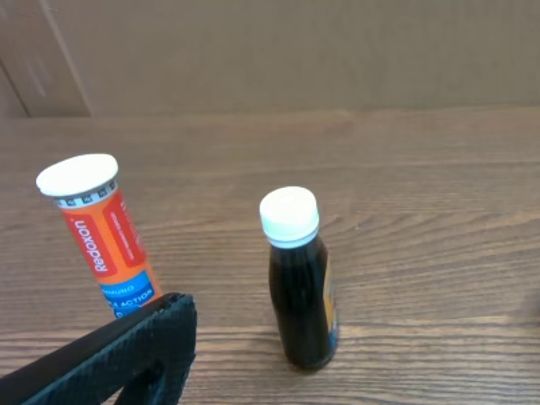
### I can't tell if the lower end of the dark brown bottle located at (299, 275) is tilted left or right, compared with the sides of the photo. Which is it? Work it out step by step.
Ends: lower (316, 368); upper (284, 188)
Result: Right

